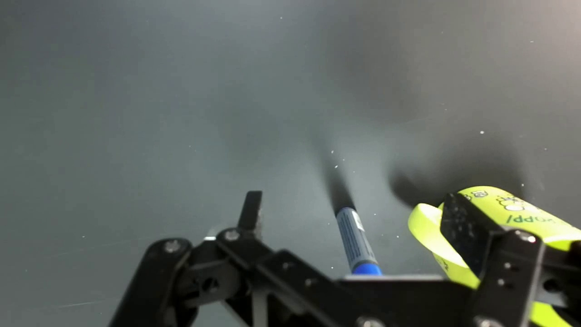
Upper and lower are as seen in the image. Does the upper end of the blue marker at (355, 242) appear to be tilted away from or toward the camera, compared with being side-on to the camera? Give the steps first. Ends: upper (343, 208); lower (369, 279)
Axis, lower to upper (right, down, forward): [0.00, -0.28, 0.96]
Result: Away.
